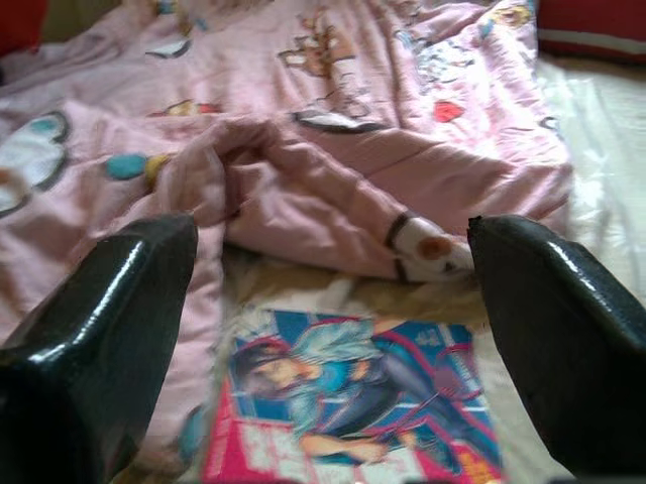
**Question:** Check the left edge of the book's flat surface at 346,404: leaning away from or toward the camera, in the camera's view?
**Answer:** toward

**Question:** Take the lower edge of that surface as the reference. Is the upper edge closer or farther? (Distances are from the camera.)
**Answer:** farther

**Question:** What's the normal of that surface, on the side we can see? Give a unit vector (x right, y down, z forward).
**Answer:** x=0.09, y=-0.70, z=-0.71

